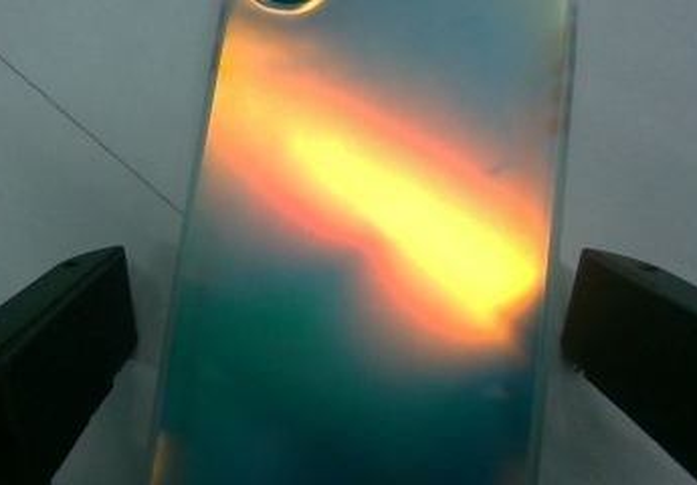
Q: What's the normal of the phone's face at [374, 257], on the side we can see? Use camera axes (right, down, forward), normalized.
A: [0.09, -0.10, -0.99]
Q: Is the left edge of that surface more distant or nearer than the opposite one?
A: Nearer.
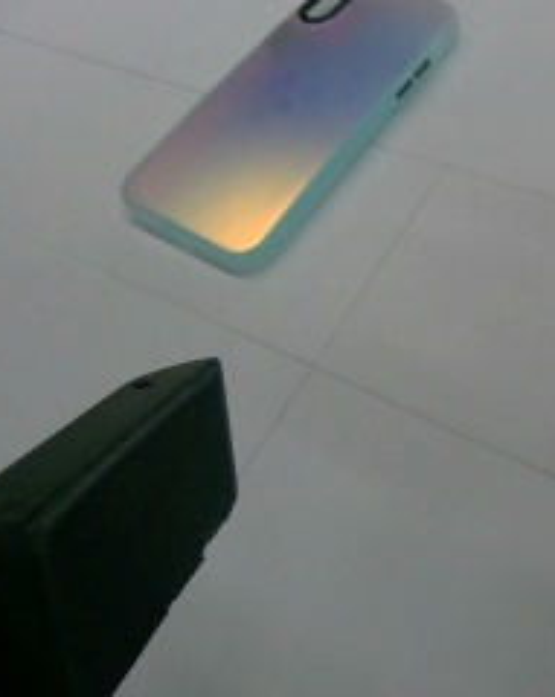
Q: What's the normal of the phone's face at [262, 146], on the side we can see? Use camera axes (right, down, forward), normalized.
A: [-0.40, -0.42, -0.81]
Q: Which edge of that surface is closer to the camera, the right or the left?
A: Right.
